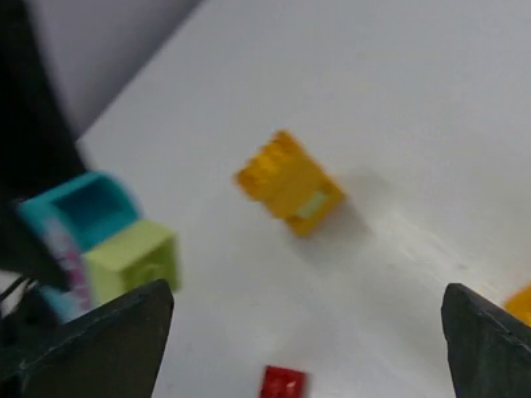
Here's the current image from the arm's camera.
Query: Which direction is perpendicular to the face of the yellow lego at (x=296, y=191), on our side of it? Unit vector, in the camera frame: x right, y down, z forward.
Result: (0.49, 0.58, -0.65)
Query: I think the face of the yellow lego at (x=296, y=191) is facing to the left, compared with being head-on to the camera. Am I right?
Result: Nope
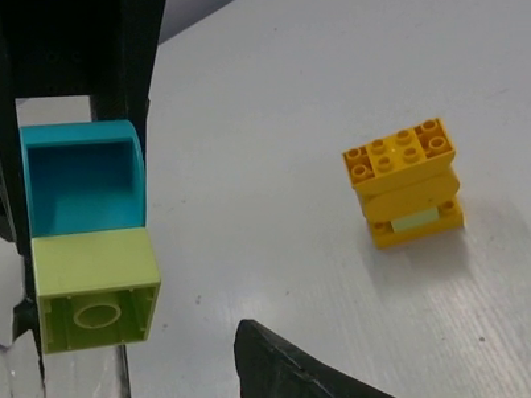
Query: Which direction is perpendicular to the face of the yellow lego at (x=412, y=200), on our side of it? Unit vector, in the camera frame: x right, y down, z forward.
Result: (0.16, 0.79, -0.60)
